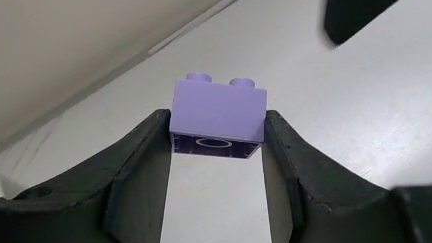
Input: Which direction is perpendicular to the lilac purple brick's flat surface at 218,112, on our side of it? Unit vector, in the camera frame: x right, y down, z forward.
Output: [0.05, -0.15, -0.99]
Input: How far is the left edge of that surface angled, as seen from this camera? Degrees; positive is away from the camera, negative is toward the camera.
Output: -3
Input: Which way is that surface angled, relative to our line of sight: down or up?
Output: Up
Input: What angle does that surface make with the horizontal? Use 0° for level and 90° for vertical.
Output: 25 degrees
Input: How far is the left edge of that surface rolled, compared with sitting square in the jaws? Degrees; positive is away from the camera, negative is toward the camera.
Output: -5
